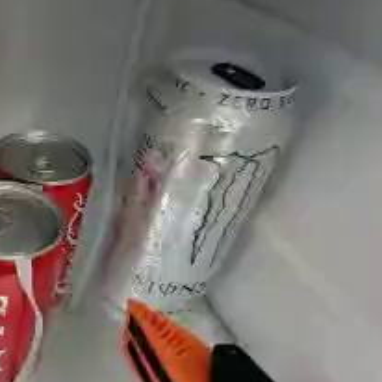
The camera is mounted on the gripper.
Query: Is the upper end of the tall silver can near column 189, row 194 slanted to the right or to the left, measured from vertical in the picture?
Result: right
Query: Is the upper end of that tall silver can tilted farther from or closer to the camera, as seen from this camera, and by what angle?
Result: closer by 28°
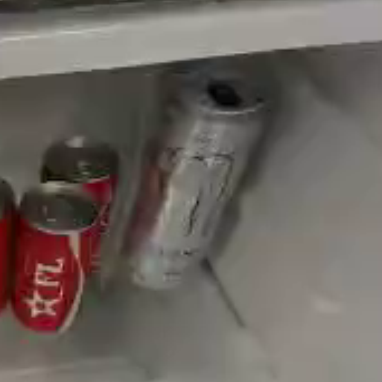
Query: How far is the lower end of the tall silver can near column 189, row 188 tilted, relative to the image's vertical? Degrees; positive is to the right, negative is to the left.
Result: -22
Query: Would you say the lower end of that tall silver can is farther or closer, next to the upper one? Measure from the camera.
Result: farther
